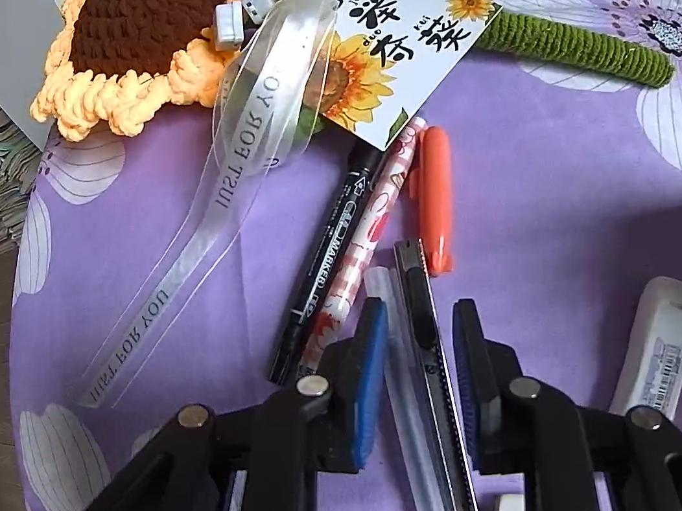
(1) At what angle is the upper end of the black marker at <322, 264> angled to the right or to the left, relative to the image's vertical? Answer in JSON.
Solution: {"direction": "right", "degrees": 23}
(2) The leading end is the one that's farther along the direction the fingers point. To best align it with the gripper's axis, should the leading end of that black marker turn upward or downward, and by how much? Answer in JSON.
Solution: {"turn": "down", "degrees": 47}
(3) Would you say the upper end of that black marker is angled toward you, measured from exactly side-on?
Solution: no
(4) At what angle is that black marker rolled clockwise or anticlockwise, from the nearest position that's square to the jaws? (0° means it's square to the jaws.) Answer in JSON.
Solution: {"direction": "clockwise", "degrees": 23}
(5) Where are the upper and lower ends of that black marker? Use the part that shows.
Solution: <375, 147> and <275, 383>
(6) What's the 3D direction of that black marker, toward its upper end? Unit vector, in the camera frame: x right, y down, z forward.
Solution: x=0.38, y=-0.89, z=0.27
